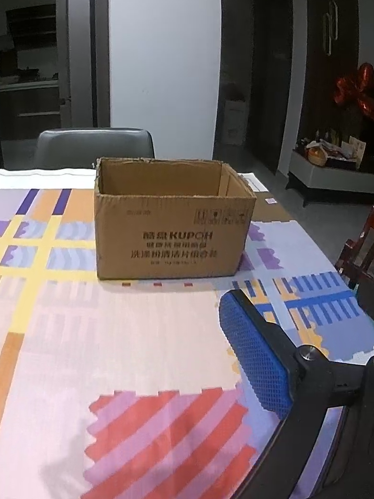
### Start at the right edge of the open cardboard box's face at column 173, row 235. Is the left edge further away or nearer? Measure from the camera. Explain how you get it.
Normal (right, down, forward): (0.20, 0.61, -0.77)
Result: nearer

